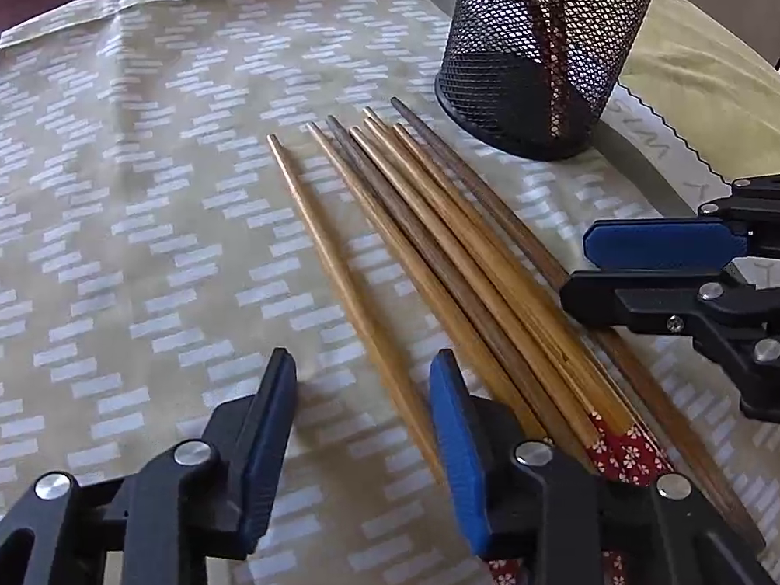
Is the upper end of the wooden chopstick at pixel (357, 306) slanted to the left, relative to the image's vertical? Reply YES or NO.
YES
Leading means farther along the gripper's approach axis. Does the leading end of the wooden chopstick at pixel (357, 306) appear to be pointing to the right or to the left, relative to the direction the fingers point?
Left
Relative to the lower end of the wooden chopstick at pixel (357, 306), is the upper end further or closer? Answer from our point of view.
Further
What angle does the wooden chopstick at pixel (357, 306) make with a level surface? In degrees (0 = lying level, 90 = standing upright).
1 degree
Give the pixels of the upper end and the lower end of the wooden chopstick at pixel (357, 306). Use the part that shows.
(269, 135) and (448, 475)
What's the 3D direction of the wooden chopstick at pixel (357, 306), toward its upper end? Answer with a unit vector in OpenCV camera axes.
x=-0.45, y=-0.78, z=0.43
